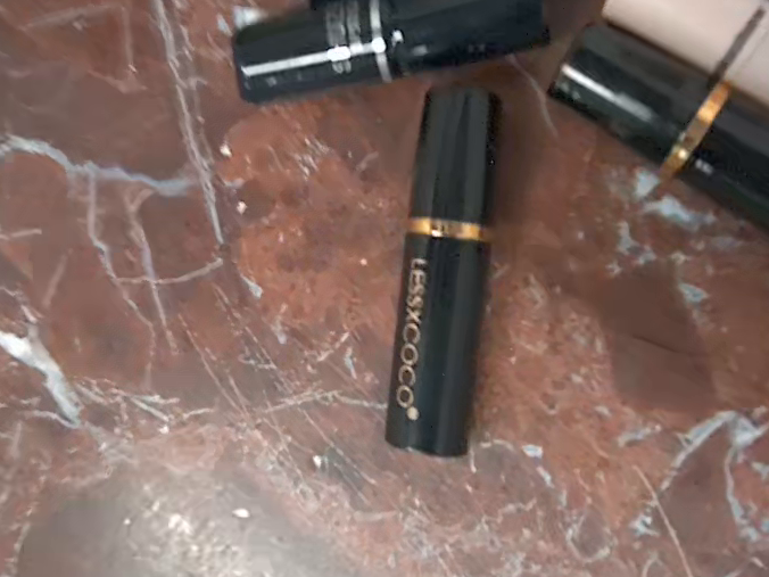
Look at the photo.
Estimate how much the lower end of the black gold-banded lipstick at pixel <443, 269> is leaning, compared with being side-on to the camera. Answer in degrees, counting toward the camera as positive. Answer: -1
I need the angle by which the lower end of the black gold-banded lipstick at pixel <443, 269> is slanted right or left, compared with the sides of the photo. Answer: 6° left
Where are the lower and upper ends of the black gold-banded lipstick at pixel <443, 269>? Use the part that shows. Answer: <424, 453> and <461, 87>
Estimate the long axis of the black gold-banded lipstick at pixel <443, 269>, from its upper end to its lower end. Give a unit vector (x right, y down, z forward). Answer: [-0.11, 0.99, 0.04]
